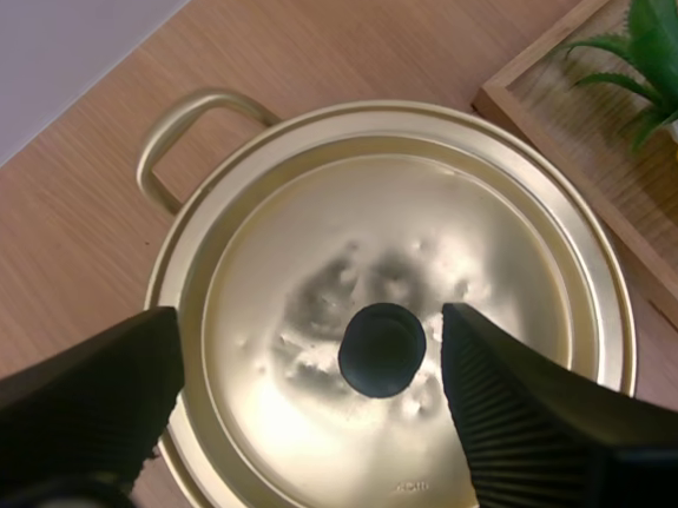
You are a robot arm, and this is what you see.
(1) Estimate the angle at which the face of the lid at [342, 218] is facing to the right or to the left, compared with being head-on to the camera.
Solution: Left by 6 degrees.
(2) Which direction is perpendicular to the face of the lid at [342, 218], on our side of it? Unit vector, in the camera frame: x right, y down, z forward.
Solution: x=-0.12, y=-0.02, z=-0.99
